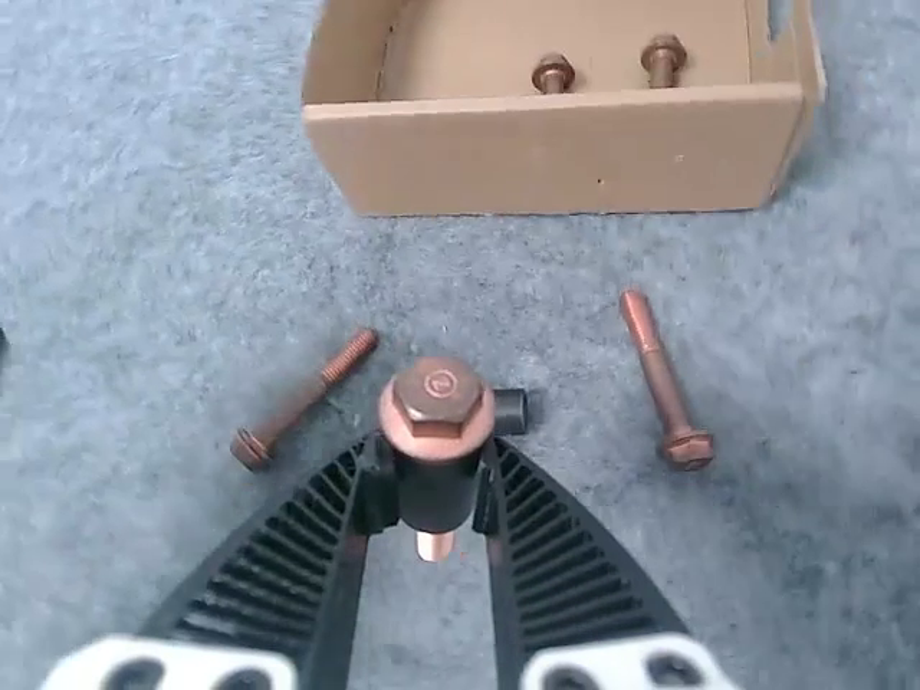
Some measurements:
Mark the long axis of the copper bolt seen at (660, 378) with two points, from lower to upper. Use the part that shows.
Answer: (693, 471) and (628, 290)
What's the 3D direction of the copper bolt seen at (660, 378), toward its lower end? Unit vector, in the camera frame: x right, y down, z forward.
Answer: x=0.14, y=0.83, z=-0.54
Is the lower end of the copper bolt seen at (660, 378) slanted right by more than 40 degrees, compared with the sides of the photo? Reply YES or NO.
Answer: NO
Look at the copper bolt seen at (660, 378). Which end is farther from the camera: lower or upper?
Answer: Upper
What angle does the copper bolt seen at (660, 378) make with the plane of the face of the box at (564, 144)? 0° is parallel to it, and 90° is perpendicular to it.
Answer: 72 degrees
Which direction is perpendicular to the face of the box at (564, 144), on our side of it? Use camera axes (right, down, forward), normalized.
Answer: x=-0.13, y=0.91, z=-0.40
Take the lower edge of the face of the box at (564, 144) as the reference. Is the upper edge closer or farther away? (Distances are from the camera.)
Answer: Closer
